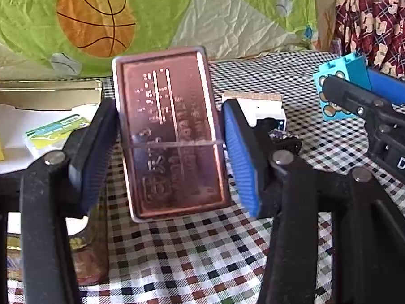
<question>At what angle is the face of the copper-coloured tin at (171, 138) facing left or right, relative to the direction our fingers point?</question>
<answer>Left by 2 degrees</answer>
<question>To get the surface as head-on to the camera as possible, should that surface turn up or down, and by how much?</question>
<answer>0 degrees</answer>
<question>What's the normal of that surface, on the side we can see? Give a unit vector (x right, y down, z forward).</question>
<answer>(0.11, 0.04, -0.99)</answer>
